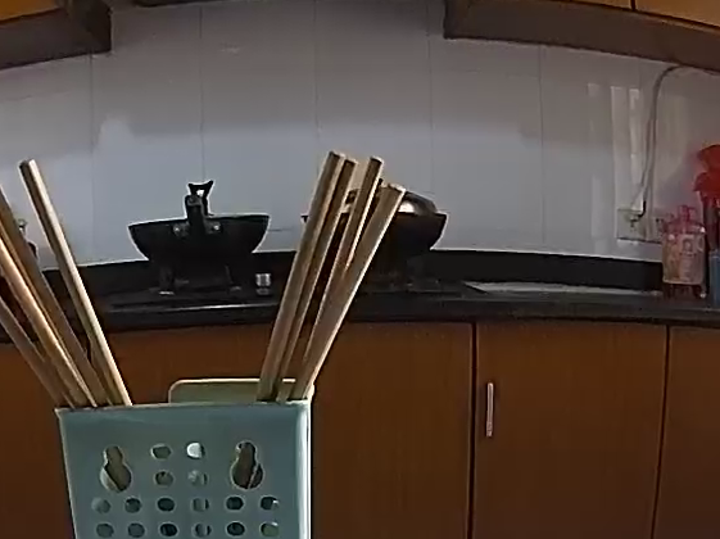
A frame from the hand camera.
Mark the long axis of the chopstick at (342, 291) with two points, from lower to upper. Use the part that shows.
(294, 401) and (391, 183)
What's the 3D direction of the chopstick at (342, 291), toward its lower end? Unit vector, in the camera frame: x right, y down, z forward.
[-0.39, 0.88, 0.26]
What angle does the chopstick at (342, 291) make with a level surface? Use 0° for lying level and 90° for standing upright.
62°
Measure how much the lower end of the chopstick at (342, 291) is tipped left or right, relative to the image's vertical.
Left by 24°
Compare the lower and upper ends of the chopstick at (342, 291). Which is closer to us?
Upper
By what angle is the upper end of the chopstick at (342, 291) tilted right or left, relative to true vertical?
Right by 24°
